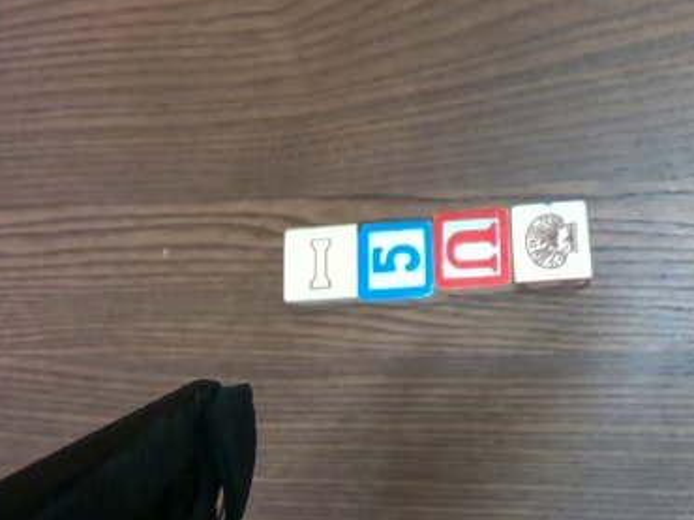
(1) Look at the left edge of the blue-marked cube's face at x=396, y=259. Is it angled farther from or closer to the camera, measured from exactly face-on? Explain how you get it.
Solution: Normal (right, down, forward): [-0.36, -0.13, -0.92]
Result: Farther from the camera.
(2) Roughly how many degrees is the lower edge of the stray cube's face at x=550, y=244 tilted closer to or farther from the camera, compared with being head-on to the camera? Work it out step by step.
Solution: Normal (right, down, forward): [-0.36, -0.11, -0.93]
Result: Closer to the camera by 8°.
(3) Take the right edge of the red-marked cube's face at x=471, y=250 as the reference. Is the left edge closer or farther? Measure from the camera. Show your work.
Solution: Normal (right, down, forward): [-0.37, -0.14, -0.92]
Result: Farther.
